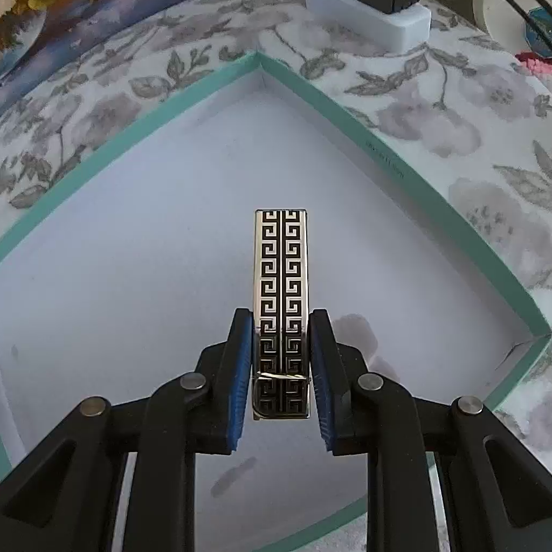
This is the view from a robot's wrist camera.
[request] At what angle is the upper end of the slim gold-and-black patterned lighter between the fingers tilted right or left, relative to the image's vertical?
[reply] 0°
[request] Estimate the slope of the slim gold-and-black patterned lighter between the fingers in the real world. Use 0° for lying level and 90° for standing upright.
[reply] 4°
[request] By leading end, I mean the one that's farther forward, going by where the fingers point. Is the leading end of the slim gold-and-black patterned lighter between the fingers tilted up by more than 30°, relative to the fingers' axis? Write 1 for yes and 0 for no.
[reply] 1
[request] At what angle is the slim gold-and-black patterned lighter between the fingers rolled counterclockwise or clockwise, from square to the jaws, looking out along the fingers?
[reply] 0°
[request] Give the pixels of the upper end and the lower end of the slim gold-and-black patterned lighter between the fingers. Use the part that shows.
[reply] column 281, row 208 and column 281, row 420
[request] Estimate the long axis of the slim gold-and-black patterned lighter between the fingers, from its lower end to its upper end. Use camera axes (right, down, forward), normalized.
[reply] x=0.00, y=-0.97, z=0.24
